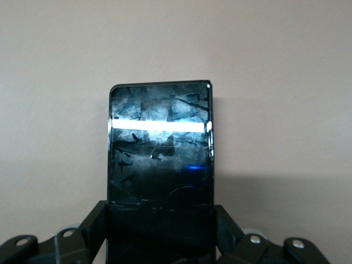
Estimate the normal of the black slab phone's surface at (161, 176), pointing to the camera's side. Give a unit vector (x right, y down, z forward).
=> x=-0.14, y=-0.08, z=-0.99
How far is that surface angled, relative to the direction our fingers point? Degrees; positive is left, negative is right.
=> 8
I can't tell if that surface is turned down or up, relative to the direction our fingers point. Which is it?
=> Up
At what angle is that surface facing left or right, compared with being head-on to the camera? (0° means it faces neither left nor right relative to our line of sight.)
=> Left by 12 degrees
